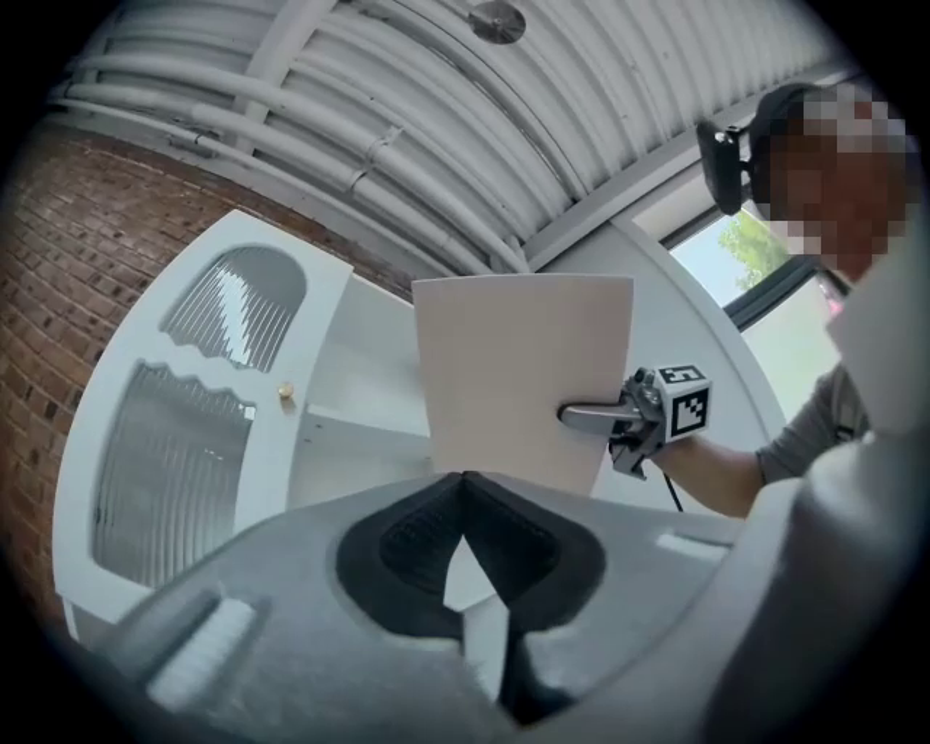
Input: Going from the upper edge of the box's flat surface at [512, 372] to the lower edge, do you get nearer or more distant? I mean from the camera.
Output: More distant.
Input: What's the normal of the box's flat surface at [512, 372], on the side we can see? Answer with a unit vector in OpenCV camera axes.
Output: [-0.14, 0.30, -0.94]
